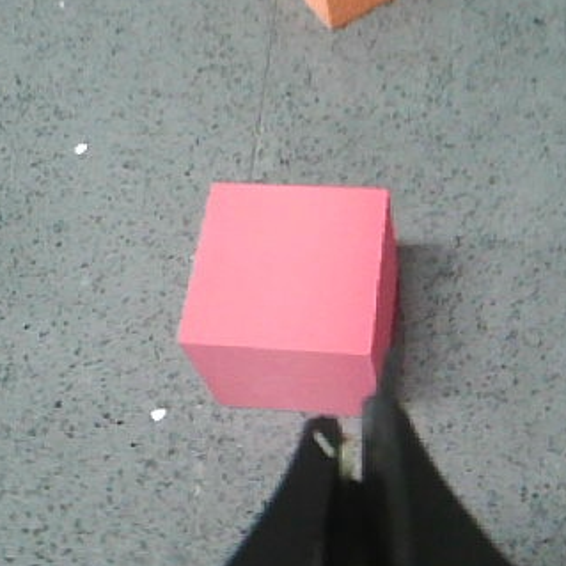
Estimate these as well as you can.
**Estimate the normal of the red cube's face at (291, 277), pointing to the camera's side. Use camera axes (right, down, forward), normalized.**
[-0.16, -0.46, -0.87]

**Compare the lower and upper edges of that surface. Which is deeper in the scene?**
The upper edge.

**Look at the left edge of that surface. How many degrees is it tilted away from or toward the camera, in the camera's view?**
Away from the camera by 10 degrees.

